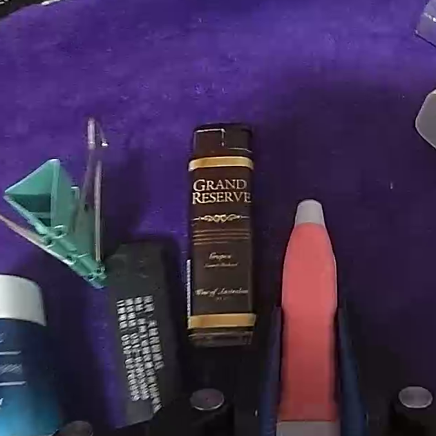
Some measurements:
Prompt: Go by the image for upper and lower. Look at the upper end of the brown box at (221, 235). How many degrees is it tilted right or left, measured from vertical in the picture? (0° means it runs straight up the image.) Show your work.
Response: Ends: upper (218, 124); lower (229, 346)
Result: Left by 3 degrees

